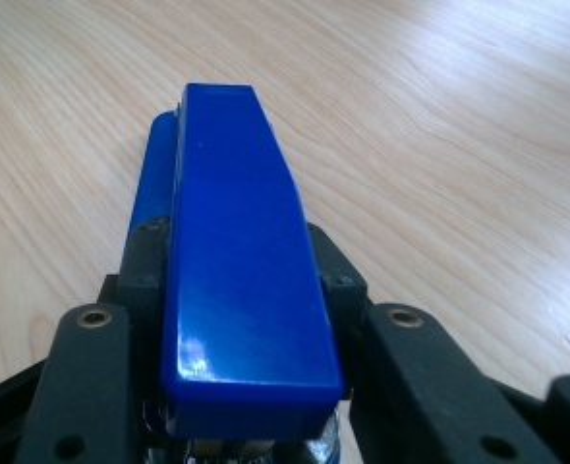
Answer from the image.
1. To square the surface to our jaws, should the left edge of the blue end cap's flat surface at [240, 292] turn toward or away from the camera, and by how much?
Turn it away from the camera by 1 degree
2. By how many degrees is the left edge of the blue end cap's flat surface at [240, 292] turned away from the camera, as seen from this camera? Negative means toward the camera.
-8
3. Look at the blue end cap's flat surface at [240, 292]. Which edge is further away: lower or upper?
Upper
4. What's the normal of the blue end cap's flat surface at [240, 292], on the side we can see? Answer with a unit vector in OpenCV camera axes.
x=0.18, y=-0.70, z=-0.69
